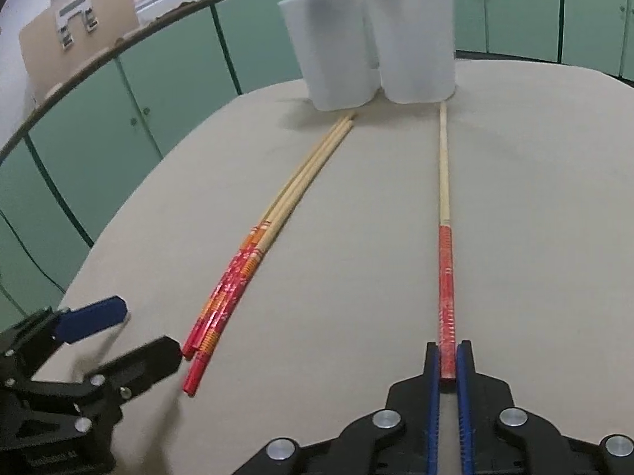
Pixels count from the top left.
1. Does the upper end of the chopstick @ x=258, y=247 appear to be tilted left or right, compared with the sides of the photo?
right
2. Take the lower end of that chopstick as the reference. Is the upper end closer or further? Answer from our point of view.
further
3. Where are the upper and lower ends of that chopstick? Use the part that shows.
x=354, y=112 and x=186, y=394
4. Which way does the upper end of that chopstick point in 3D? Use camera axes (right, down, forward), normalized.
x=0.38, y=-0.71, z=0.59
